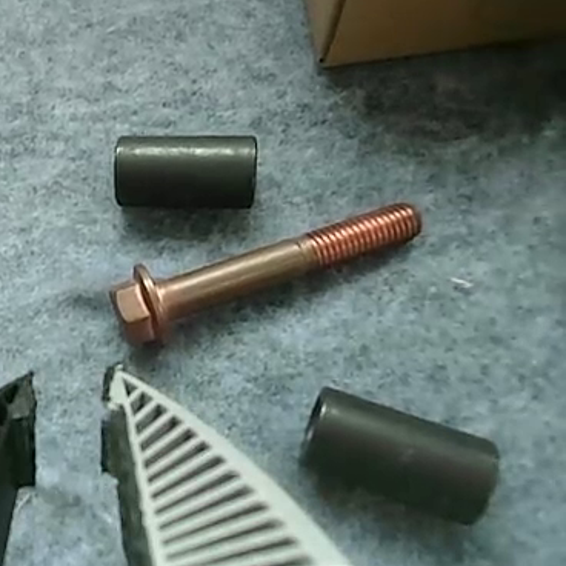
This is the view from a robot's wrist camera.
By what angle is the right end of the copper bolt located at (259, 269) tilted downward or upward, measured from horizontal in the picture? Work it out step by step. Ends: right (419, 214); left (118, 318)
Result: Up by 19 degrees
